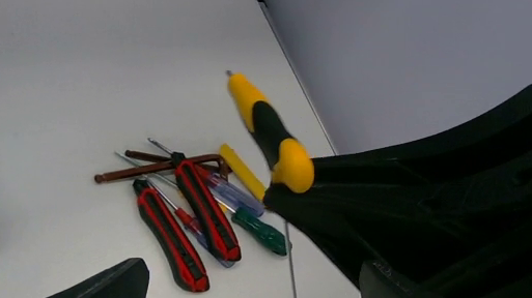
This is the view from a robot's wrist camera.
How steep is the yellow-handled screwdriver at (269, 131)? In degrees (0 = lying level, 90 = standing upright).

24°

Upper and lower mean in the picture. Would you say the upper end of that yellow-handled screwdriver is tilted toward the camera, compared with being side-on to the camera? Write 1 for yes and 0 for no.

0

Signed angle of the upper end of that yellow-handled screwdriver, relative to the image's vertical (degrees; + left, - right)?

33

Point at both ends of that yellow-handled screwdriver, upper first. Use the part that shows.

(228, 70) and (307, 190)

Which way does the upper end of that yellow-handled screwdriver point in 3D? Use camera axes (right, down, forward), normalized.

(-0.42, -0.65, 0.63)

